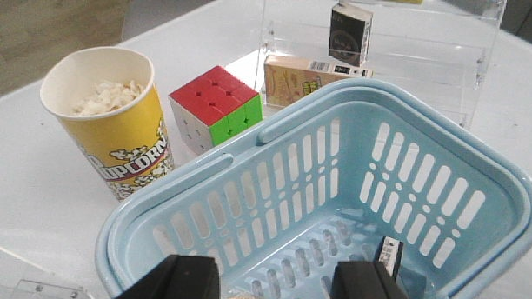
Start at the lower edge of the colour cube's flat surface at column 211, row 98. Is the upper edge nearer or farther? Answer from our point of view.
Farther

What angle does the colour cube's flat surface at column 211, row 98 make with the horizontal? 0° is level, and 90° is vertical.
1°

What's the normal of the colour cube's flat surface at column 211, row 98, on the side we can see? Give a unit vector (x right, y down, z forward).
[-0.07, -0.67, -0.74]

